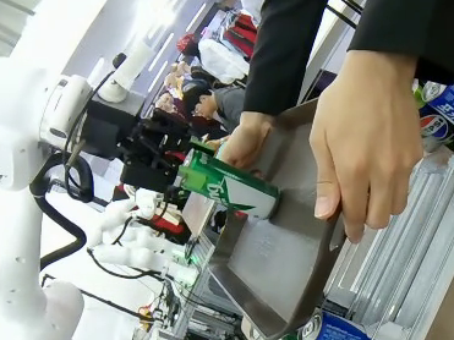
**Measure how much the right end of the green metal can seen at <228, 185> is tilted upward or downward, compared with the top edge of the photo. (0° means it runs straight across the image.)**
Downward by 24°

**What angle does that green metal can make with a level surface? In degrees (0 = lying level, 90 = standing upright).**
80°

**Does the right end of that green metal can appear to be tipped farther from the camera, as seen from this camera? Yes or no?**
Yes

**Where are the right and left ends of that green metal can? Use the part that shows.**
<275, 206> and <181, 164>

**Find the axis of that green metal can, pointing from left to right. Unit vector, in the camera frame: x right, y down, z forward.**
x=0.86, y=0.40, z=0.32

